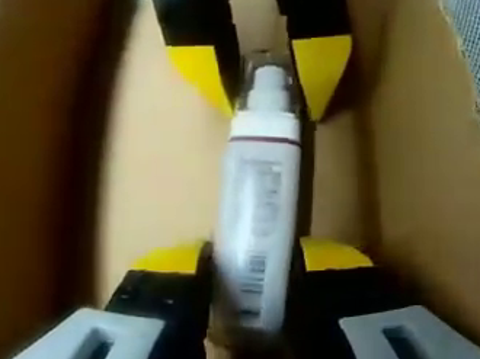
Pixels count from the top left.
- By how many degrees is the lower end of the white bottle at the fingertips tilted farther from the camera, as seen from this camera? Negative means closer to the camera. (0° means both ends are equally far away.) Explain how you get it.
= Ends: lower 248,342; upper 267,65
Axis, upper to lower (right, down, forward): x=-0.08, y=0.98, z=-0.17
Result: -6
